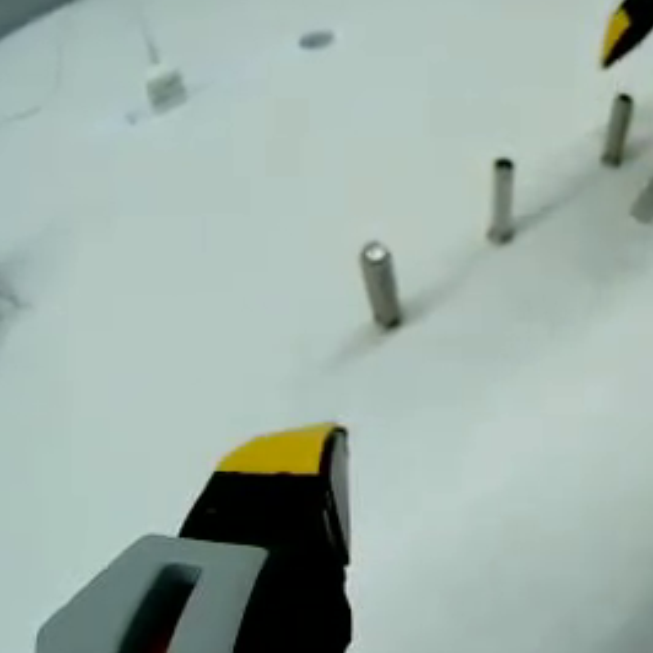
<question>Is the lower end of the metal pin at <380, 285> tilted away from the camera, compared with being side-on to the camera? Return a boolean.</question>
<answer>True</answer>
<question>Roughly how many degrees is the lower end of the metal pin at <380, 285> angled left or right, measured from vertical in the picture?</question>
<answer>12 degrees right</answer>
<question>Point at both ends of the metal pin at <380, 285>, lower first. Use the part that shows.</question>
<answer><390, 327> and <371, 242></answer>
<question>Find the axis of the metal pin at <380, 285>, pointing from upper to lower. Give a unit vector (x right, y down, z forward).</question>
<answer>x=0.22, y=0.57, z=0.79</answer>
